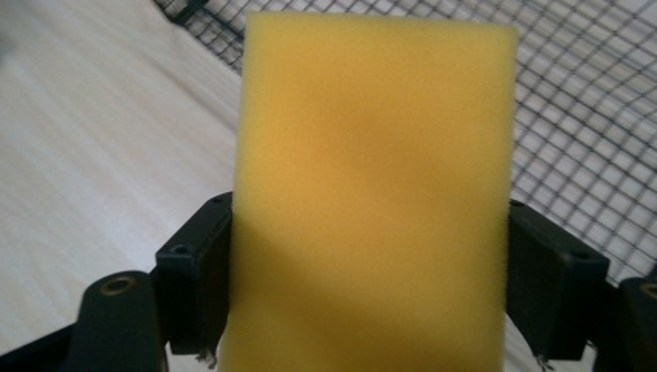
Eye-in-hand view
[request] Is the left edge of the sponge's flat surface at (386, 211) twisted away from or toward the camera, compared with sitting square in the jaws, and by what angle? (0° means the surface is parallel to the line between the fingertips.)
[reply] 1 degree away
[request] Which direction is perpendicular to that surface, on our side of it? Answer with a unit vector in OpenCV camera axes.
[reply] (-0.01, -0.02, -1.00)
